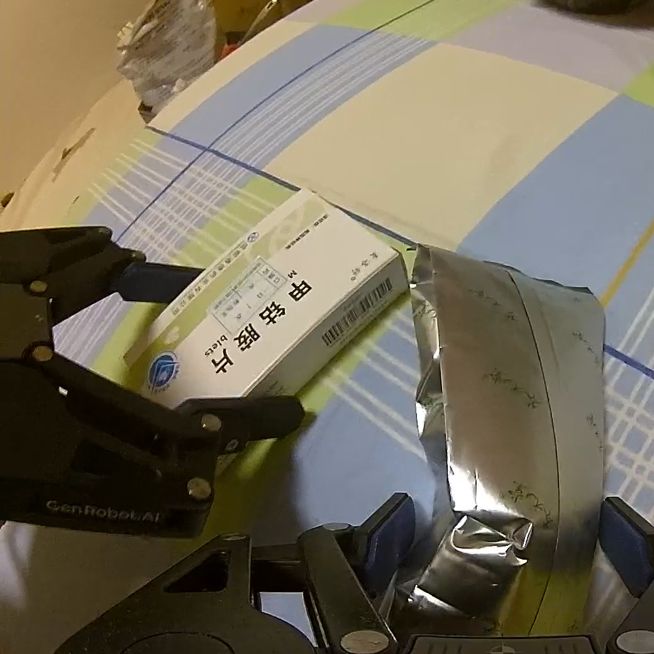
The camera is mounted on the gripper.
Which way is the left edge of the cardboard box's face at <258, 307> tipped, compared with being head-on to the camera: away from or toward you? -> away
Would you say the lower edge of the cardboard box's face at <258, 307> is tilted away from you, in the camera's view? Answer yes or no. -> no
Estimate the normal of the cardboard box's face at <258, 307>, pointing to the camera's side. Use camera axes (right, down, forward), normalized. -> x=-0.30, y=-0.49, z=-0.82
